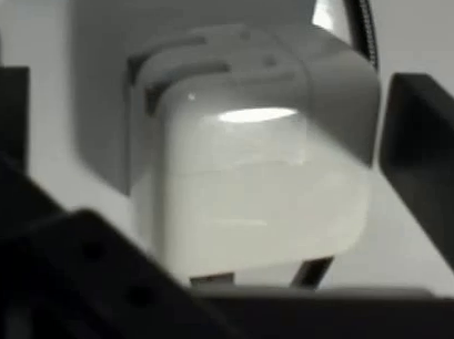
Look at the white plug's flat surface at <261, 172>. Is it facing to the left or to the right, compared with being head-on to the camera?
to the right

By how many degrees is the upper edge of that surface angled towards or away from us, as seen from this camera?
33 degrees towards us

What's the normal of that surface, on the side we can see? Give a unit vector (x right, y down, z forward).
[0.32, 0.51, -0.80]

